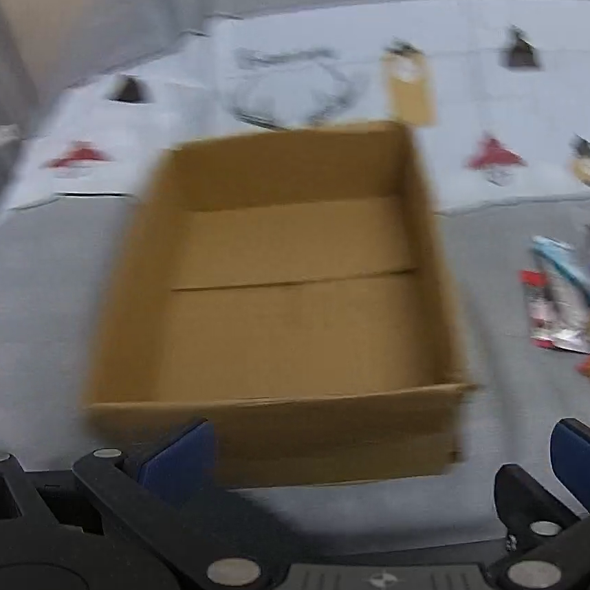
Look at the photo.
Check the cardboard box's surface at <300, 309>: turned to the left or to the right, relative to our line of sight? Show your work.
Normal (right, down, forward): x=-0.16, y=-0.64, z=-0.76
Result: left
